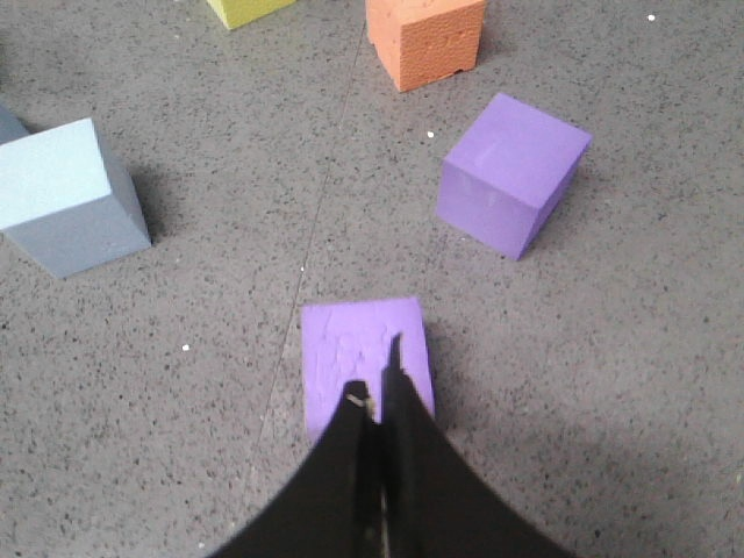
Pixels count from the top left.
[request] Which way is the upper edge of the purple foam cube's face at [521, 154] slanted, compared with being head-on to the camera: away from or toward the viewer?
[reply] Away
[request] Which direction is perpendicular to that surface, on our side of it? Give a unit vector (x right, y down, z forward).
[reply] (-0.01, -0.43, -0.90)
